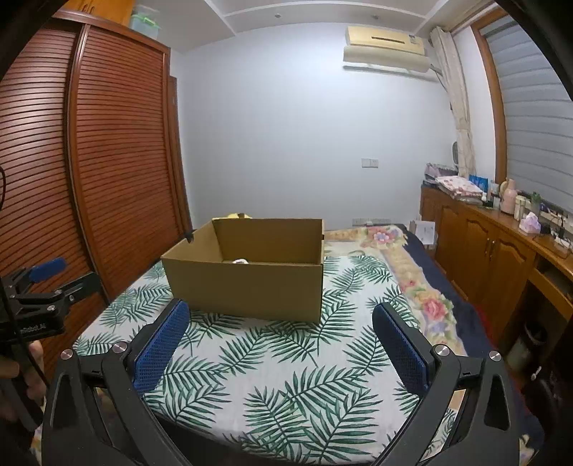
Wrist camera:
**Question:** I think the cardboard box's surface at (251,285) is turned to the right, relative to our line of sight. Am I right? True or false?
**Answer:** false

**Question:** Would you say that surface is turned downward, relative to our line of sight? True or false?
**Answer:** true

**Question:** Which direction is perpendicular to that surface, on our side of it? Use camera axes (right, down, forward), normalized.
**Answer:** (-0.15, 0.40, -0.90)

